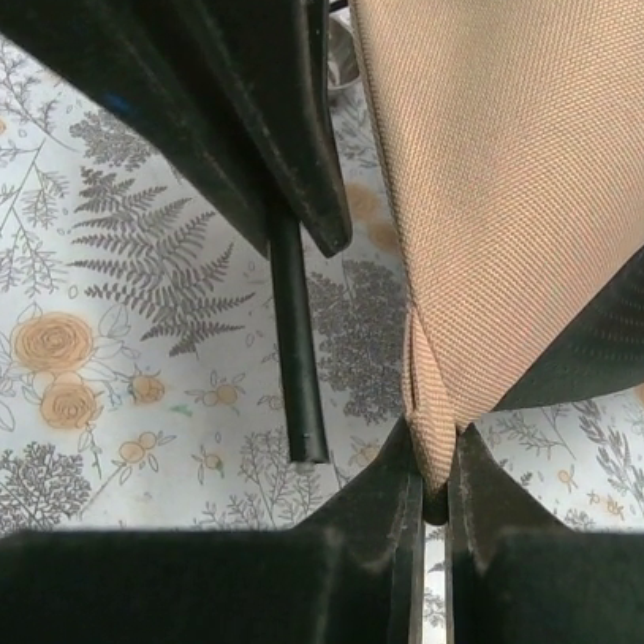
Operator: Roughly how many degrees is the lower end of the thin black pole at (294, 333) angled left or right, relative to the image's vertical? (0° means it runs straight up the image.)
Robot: 6° right.
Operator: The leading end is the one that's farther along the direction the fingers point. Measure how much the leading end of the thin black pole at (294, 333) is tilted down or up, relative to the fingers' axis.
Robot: 17° up.
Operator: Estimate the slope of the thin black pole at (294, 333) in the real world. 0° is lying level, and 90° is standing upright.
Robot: 5°.
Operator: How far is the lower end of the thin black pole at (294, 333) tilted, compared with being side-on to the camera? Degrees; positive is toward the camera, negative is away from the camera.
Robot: 27
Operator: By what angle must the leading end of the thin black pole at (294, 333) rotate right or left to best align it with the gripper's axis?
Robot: Turn it 11° right.
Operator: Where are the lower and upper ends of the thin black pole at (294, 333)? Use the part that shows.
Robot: (307, 465) and (280, 198)
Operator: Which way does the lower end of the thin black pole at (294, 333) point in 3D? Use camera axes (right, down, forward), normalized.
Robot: [0.10, 0.89, -0.44]
